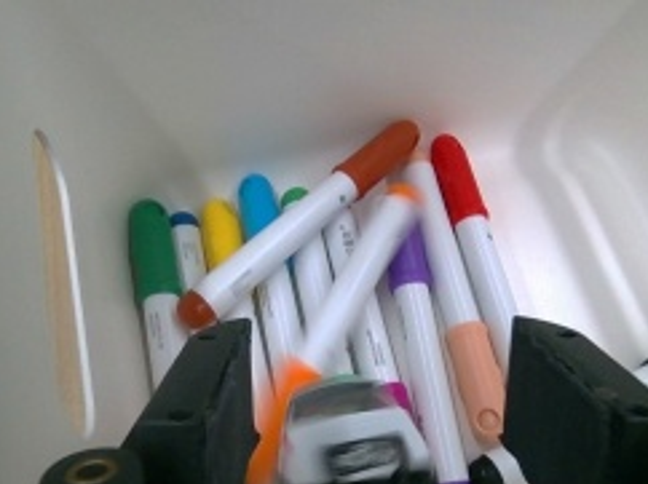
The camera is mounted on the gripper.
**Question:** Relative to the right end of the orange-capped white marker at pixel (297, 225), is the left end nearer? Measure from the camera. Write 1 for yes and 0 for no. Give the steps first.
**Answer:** Ends: left (183, 322); right (415, 126)
Axis, right to left (right, down, forward): [-0.72, 0.62, -0.33]
Result: 1

